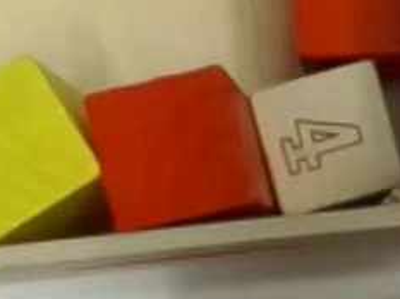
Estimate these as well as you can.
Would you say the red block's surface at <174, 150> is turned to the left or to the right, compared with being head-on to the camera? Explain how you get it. Normal (right, down, forward): x=-0.15, y=-0.10, z=-0.98
Result: left
